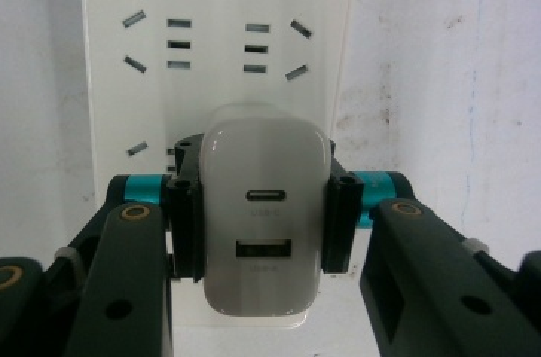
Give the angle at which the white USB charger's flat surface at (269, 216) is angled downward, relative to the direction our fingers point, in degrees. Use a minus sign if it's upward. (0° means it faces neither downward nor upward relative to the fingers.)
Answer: -4
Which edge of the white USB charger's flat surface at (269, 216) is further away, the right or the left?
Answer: The right edge.
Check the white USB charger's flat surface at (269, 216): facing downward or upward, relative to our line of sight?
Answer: Downward.
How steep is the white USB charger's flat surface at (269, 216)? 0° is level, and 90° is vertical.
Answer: 3 deg.
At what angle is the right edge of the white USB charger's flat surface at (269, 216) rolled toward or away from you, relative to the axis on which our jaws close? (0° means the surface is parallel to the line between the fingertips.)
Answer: 0 deg.
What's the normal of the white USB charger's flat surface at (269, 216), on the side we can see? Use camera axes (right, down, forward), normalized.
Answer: [0.14, 0.24, -0.96]
